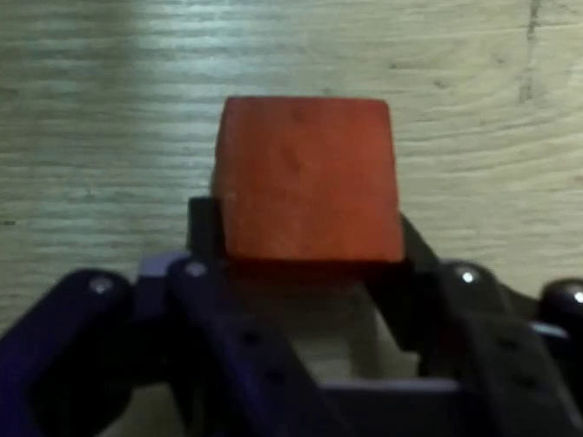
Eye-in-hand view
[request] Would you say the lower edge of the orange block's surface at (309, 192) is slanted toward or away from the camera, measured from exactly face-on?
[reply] Toward
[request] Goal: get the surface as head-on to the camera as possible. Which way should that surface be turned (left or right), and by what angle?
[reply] Turn it left by 13 deg
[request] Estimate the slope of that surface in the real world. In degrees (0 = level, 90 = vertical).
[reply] 4 deg
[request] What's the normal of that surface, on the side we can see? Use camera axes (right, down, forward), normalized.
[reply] (0.18, -0.31, -0.93)
